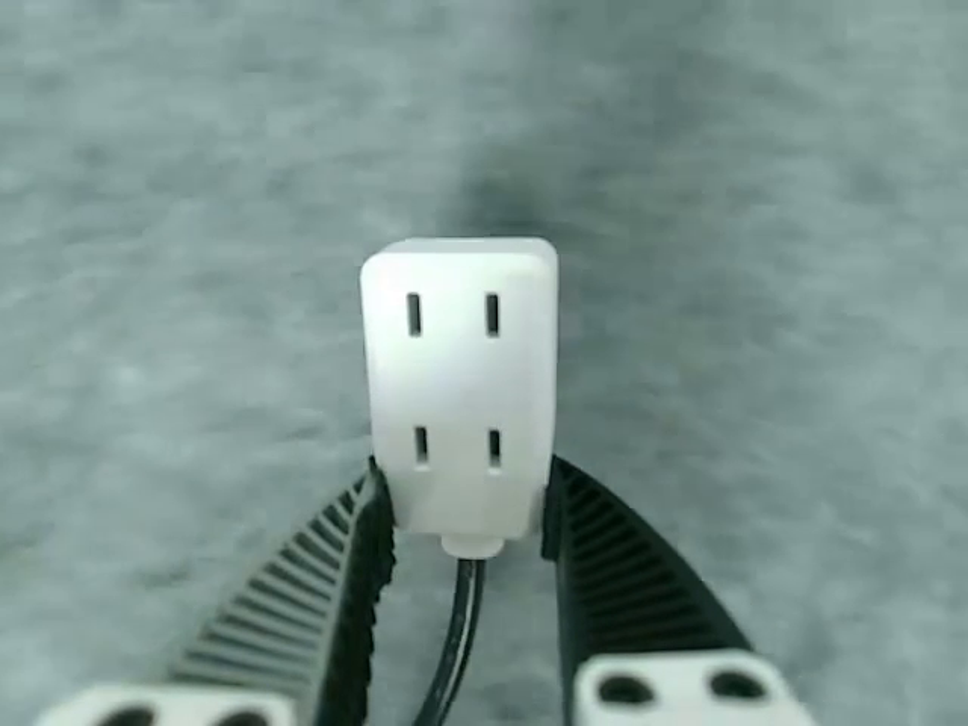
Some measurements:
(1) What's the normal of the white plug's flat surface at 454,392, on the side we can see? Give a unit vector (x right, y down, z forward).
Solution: (-0.11, 0.36, -0.93)
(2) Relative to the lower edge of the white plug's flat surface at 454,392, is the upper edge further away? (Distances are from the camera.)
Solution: No.
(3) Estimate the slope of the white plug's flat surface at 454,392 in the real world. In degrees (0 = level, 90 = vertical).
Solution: 15°.
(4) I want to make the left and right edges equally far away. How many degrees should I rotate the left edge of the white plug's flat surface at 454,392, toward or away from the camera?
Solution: Turn it 10° toward the camera.
